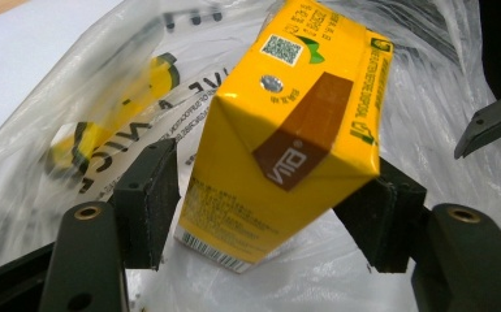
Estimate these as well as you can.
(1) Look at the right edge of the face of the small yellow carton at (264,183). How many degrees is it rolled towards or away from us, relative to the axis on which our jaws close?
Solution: 23 degrees towards us
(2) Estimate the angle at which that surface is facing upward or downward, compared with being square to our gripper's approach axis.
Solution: 31 degrees downward
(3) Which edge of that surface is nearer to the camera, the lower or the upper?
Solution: The upper edge
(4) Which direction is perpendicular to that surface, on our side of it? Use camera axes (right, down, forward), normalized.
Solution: x=-0.34, y=0.69, z=-0.64
